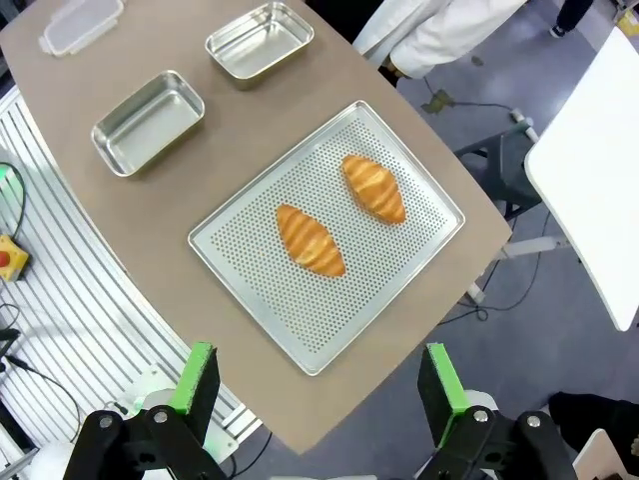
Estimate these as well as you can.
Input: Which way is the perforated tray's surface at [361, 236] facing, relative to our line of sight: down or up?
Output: Up.
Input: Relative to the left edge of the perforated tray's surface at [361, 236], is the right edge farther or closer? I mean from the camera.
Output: Farther.
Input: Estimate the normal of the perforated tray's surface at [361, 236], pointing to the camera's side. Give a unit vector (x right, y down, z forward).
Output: (0.18, -0.14, -0.97)
